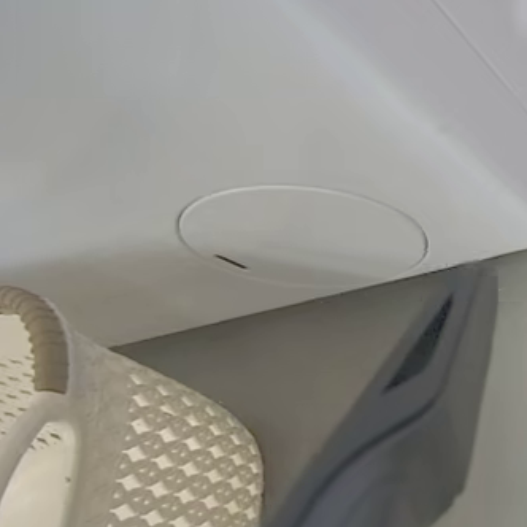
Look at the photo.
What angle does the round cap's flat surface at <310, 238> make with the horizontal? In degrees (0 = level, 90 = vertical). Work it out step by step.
Normal (right, down, forward): [-0.14, 0.92, -0.38]
Up: [-0.71, -0.39, -0.59]
Result: 88°
